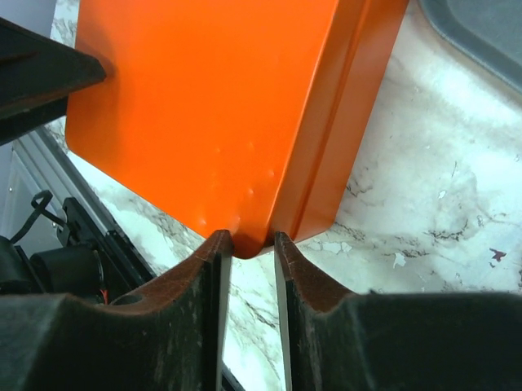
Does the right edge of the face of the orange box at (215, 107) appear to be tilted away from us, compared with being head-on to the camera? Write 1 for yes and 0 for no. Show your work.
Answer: Normal (right, down, forward): x=-0.55, y=0.06, z=-0.83
Result: 0
